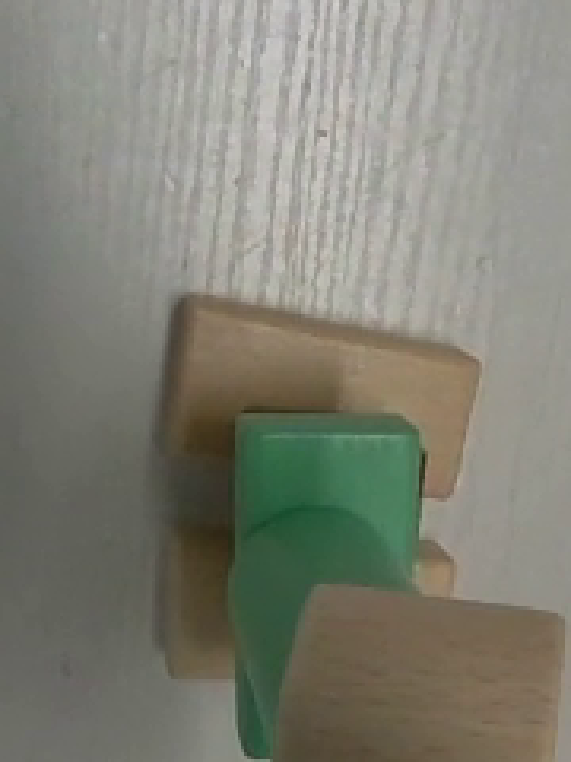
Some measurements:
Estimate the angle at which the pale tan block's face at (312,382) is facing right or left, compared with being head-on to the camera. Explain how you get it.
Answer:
Normal (right, down, forward): (0.14, 0.12, -0.98)
Result: 10 degrees right
